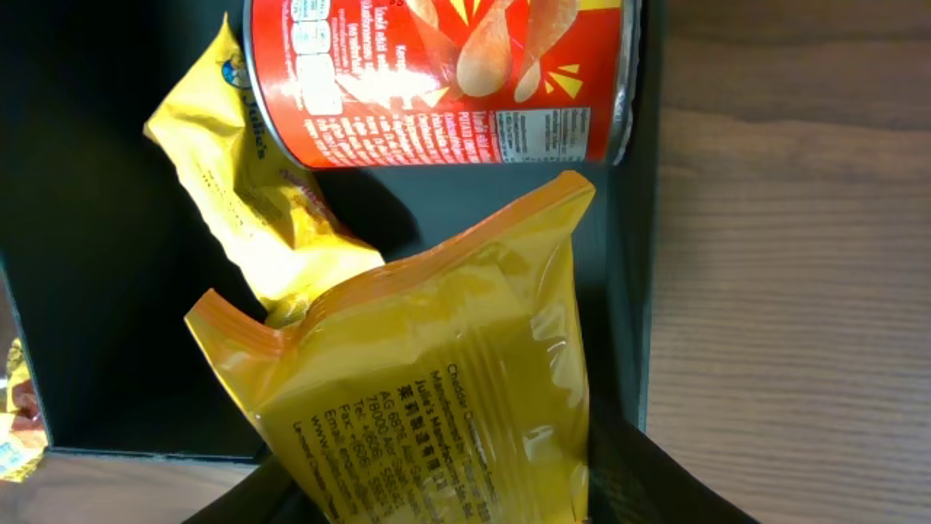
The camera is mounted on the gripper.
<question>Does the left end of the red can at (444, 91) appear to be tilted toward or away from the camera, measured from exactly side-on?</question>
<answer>Away</answer>
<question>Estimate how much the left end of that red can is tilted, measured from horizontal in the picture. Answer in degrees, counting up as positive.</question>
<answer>0</answer>
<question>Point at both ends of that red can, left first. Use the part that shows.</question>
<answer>(251, 93) and (632, 91)</answer>
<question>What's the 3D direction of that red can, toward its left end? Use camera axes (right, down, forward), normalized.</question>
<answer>[-0.99, -0.05, 0.14]</answer>
